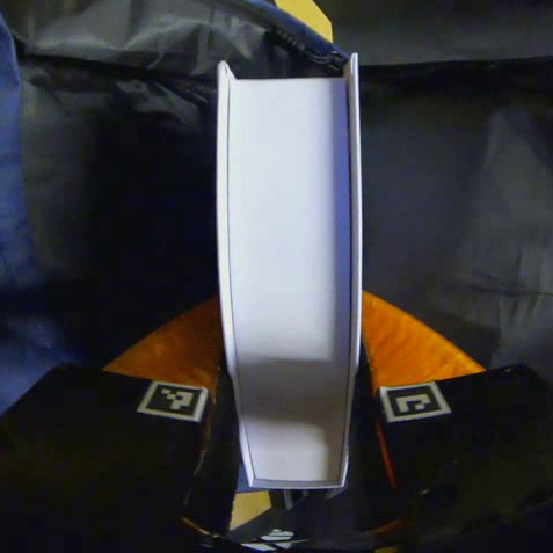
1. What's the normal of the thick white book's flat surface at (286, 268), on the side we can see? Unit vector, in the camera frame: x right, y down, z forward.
(-0.08, 0.26, -0.96)
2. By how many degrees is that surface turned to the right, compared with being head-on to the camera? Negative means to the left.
-3
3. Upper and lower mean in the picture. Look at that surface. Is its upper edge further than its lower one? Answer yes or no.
no
